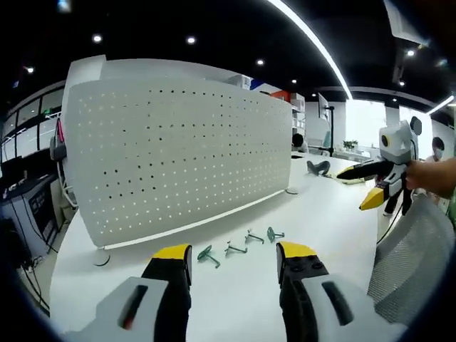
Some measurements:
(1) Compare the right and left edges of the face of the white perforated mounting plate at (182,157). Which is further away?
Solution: The right edge
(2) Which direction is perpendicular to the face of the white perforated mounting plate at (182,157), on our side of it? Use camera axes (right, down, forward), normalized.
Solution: [0.59, 0.19, -0.78]
